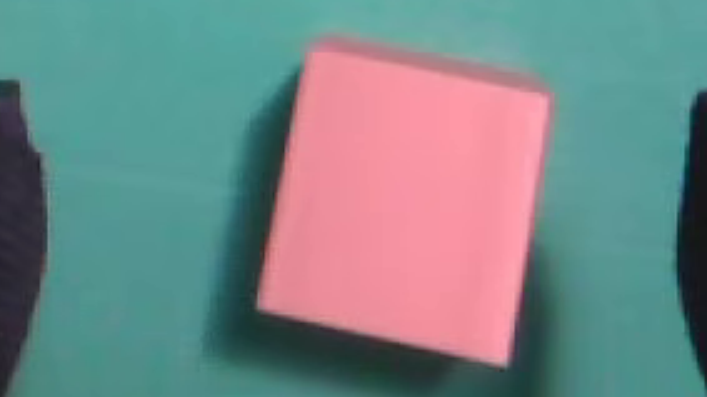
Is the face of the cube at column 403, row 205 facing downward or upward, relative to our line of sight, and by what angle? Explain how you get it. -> Normal (right, down, forward): (-0.07, 0.16, -0.98)
Result: down by 9 degrees
